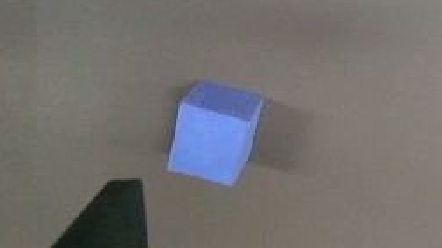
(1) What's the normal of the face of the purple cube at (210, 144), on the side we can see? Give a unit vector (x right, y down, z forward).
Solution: [-0.25, 0.36, -0.90]
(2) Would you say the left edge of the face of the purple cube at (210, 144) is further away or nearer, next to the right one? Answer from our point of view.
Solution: Further away
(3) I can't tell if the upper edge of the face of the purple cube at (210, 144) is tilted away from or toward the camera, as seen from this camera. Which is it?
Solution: Toward
